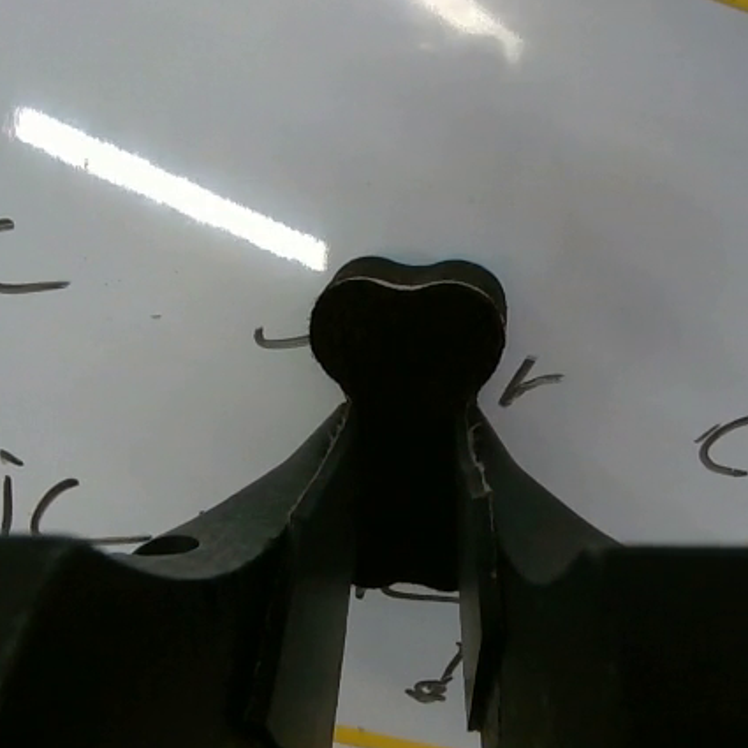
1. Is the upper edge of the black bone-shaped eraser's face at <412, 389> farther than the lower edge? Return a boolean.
False
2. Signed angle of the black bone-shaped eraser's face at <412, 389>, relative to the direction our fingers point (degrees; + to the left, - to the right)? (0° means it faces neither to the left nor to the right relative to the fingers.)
8
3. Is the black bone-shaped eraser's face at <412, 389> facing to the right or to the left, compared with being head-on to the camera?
Left
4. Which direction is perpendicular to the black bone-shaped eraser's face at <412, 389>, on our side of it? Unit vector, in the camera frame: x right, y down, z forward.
x=-0.20, y=0.35, z=-0.91
